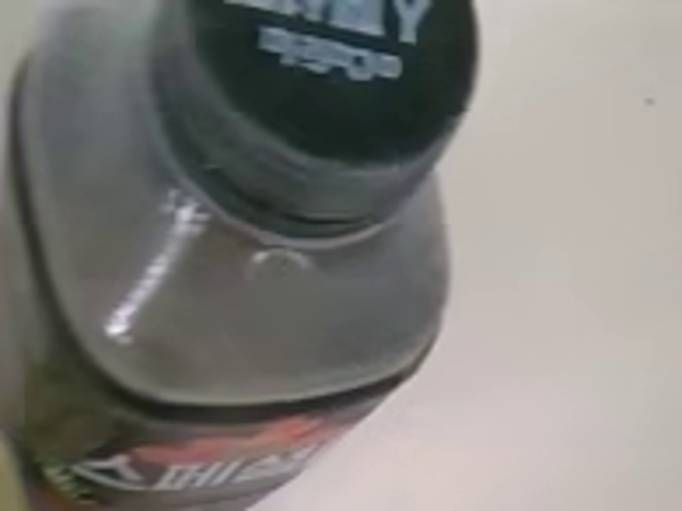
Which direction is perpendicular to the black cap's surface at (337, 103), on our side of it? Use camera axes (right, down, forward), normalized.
(0.28, -0.33, -0.90)
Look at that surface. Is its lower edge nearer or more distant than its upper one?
nearer
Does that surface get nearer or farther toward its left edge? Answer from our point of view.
nearer
